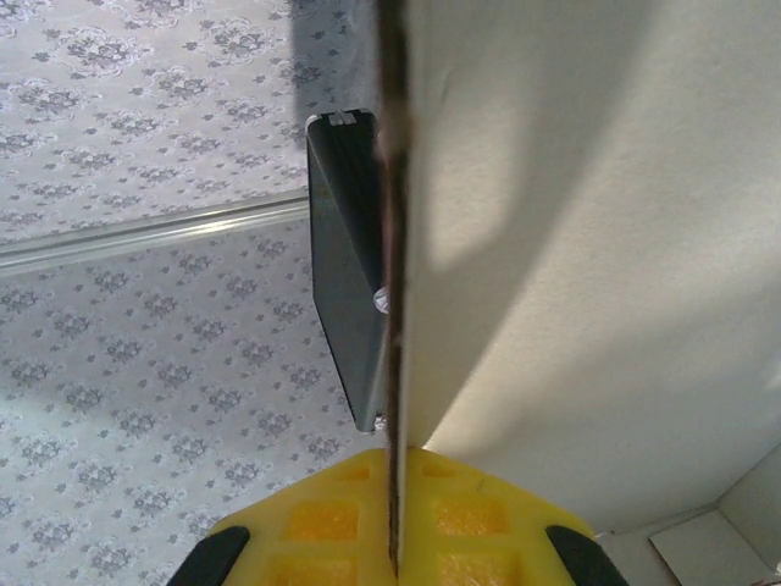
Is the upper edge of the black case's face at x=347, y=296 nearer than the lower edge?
Yes.

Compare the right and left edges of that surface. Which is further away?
The left edge.

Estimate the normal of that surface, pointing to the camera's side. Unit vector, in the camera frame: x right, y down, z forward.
[-0.93, 0.24, -0.28]

